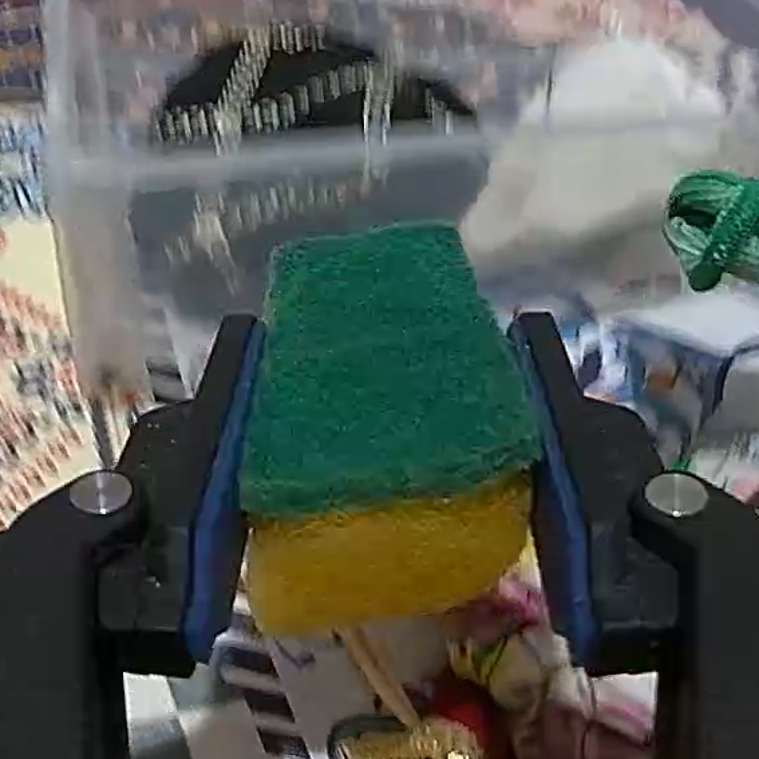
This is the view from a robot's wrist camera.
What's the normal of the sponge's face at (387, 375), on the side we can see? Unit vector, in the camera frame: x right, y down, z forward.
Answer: [-0.06, -0.79, -0.61]
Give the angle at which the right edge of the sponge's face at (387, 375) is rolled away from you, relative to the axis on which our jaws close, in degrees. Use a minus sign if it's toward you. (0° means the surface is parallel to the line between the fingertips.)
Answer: -4
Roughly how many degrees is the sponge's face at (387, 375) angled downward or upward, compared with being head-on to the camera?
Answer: Up by 52 degrees.
